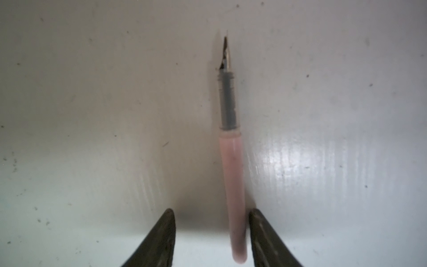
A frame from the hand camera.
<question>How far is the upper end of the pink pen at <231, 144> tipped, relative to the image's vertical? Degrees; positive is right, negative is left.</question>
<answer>-4</answer>
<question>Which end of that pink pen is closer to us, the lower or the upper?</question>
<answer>The upper end</answer>
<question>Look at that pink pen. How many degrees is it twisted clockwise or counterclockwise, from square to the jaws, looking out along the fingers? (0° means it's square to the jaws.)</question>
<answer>6° counterclockwise</answer>
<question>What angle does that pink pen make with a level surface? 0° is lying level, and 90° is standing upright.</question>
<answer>2°</answer>
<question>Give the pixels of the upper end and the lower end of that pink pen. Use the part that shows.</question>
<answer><223, 36> and <239, 263></answer>
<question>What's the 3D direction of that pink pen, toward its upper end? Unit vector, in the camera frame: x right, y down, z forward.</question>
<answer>[-0.10, -0.97, -0.22]</answer>
